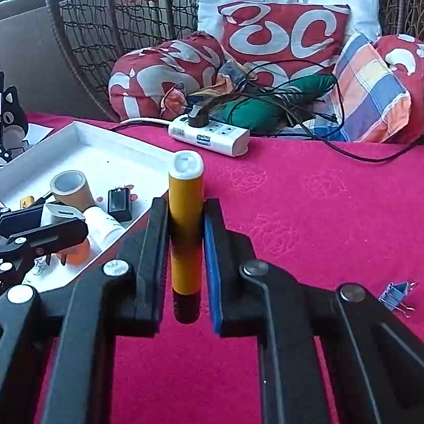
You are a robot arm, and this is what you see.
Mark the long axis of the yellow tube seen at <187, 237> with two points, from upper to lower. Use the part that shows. <183, 151> and <190, 323>
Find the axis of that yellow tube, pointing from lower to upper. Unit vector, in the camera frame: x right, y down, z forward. (0.01, -0.81, -0.59)
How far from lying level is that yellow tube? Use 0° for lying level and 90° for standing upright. 80 degrees.
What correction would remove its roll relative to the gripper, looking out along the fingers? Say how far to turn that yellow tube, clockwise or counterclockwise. Turn it 2 degrees clockwise.
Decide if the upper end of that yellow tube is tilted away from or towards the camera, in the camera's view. Towards the camera.
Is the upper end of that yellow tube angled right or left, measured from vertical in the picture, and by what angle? 2 degrees left.
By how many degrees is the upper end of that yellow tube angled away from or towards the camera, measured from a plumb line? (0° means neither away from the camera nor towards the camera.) 7 degrees away from the camera.
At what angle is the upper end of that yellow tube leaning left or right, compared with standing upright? 8 degrees right.
